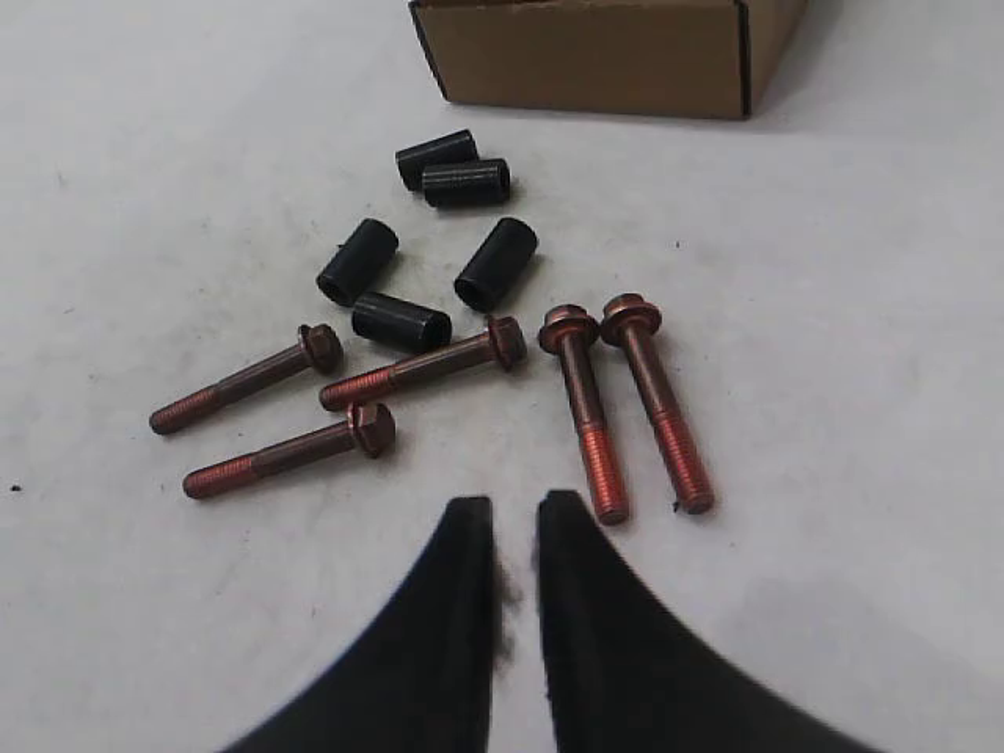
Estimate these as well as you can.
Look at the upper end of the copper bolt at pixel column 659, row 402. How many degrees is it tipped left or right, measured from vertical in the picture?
Left by 21°
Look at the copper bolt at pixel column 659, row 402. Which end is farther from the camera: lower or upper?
Upper
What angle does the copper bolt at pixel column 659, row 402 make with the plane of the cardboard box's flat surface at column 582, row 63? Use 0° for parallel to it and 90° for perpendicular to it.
50°
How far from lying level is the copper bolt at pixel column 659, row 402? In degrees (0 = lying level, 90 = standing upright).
3°
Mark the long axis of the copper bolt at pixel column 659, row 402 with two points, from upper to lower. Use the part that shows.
column 618, row 295 and column 702, row 513
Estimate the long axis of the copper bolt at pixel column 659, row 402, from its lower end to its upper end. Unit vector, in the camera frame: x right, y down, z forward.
(-0.18, -0.78, 0.61)
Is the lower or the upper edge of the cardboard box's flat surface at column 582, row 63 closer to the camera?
Upper
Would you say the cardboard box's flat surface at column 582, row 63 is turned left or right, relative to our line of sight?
Left
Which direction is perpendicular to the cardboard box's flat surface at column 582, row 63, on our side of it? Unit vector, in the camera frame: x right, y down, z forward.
(-0.49, 0.75, -0.45)
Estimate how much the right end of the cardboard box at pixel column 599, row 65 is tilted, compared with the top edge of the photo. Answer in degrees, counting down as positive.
1
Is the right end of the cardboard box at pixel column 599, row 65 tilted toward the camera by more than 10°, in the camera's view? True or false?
True
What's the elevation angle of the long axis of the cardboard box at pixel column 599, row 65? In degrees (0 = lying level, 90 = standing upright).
1°
